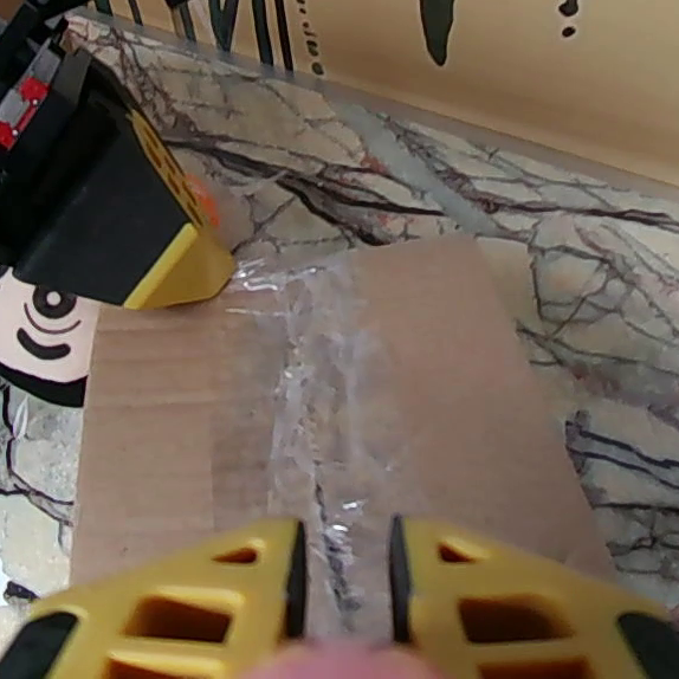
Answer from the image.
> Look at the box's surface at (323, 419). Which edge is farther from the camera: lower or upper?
Upper.
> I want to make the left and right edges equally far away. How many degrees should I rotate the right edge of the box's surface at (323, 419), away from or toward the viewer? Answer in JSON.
{"turn": "away", "degrees": 8}
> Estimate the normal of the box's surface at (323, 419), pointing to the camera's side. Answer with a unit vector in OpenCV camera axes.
[-0.10, -0.63, -0.77]
